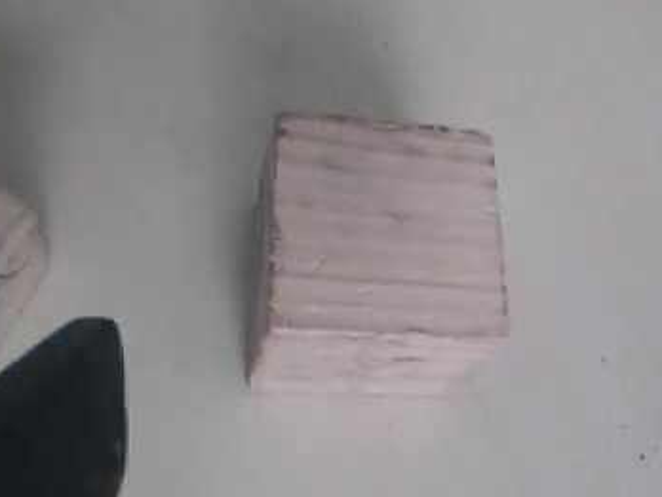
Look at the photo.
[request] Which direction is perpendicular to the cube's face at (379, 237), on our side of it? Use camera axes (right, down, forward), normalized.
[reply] x=0.10, y=-0.32, z=-0.94
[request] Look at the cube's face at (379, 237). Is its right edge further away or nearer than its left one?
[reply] Further away.
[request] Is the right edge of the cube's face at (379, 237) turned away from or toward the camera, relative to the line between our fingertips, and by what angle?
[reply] Away by 8 deg.
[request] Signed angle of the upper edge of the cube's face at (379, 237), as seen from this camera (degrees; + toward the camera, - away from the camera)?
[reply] -20
